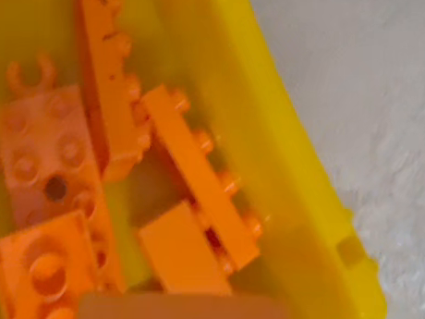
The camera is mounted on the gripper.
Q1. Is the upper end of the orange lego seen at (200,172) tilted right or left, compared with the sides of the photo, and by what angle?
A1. 30 degrees left

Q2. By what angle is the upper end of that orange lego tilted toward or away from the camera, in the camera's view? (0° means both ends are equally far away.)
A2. 5 degrees toward

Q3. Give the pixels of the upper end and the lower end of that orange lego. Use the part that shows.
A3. (151,88) and (251,261)

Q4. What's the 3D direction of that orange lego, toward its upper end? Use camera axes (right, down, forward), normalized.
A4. [-0.53, -0.84, -0.08]

